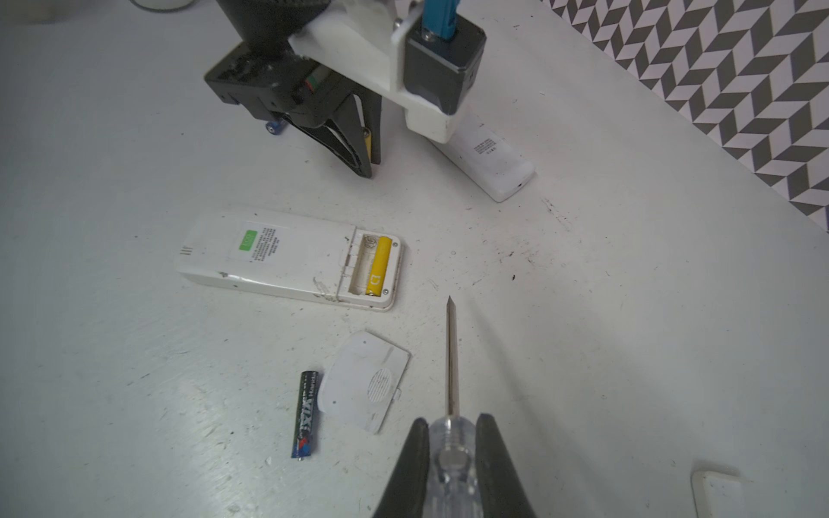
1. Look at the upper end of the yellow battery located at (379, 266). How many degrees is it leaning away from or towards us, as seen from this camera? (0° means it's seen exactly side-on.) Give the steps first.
Ends: upper (386, 236); lower (372, 295)
Axis, lower to upper (right, down, forward): (0.17, -0.85, 0.49)
Result: 27 degrees away
